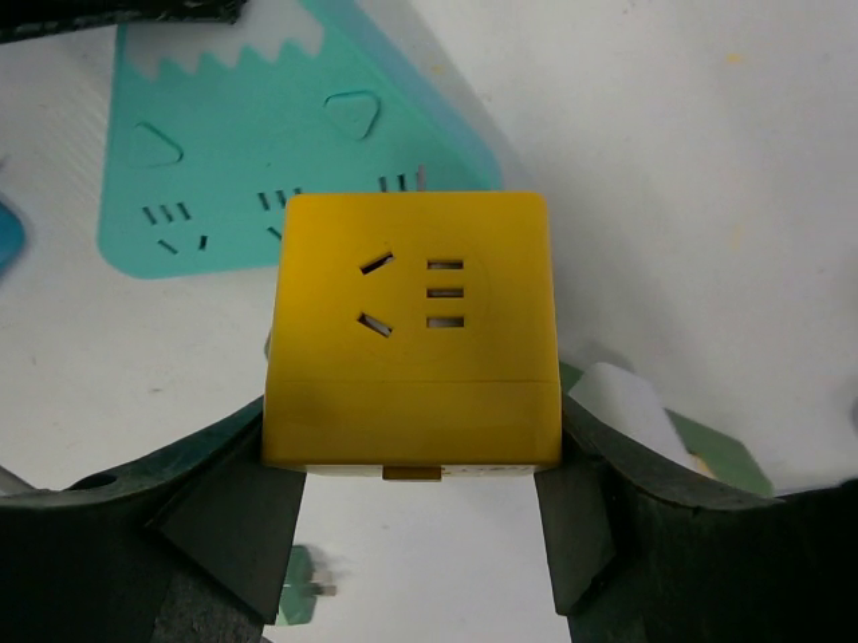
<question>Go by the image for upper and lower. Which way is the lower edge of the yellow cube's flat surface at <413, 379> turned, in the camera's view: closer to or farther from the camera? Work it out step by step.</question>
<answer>Normal (right, down, forward): x=-0.04, y=-0.27, z=-0.96
Result: closer to the camera</answer>
